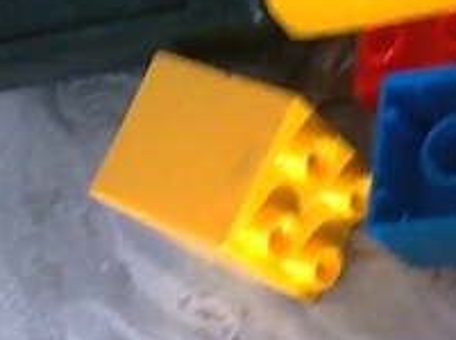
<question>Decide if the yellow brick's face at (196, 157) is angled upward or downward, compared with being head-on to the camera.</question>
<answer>Up</answer>
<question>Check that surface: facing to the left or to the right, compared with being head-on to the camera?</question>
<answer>Left</answer>
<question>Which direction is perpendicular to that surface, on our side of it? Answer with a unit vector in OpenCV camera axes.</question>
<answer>x=-0.57, y=-0.43, z=-0.69</answer>
